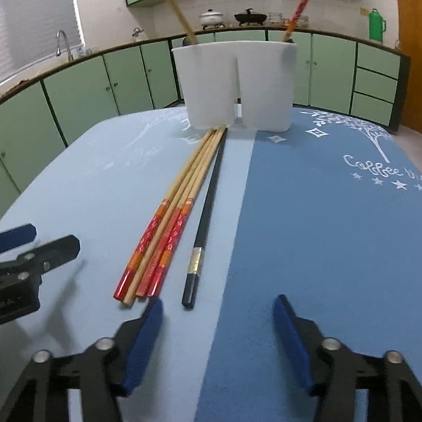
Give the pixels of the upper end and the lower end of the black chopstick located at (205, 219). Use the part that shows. (225, 129) and (186, 310)
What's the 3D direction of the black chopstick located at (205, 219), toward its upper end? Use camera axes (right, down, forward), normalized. (0.13, -0.68, 0.73)
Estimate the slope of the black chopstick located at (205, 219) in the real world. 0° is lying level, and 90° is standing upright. 1°
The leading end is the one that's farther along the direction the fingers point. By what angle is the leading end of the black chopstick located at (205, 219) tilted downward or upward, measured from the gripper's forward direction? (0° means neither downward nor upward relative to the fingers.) 36° upward
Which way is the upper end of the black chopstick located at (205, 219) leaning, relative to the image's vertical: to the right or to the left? To the right
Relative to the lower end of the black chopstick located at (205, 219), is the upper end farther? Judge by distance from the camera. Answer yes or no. Yes
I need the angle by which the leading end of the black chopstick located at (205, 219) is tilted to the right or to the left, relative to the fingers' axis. 8° to the right
